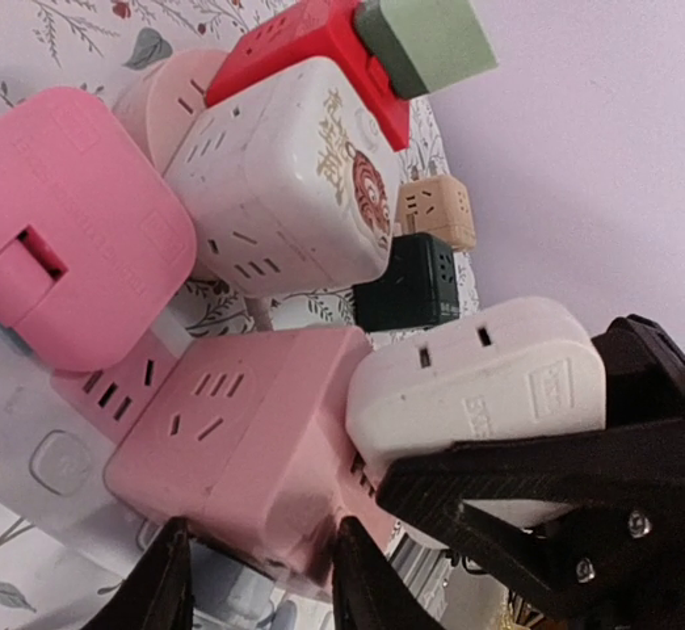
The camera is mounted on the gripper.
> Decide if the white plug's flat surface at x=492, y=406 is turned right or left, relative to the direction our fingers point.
left
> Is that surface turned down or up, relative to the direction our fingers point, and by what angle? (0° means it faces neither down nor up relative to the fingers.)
4° down
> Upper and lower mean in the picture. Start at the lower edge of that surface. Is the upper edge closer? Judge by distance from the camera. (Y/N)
Y
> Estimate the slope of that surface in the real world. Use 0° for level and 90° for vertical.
70°
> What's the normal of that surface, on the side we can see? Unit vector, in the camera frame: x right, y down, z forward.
x=-0.06, y=0.49, z=-0.87
